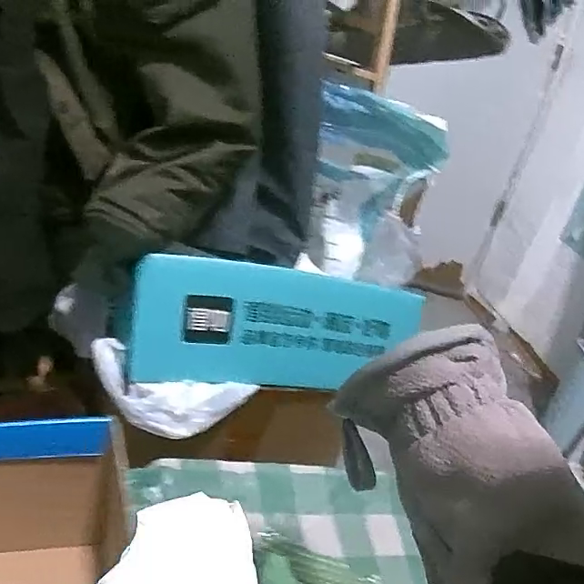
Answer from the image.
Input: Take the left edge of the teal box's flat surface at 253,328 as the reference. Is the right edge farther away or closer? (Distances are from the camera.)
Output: farther away
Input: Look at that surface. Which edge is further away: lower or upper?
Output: the lower edge
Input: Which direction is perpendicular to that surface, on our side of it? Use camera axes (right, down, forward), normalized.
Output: (0.44, 0.18, -0.88)
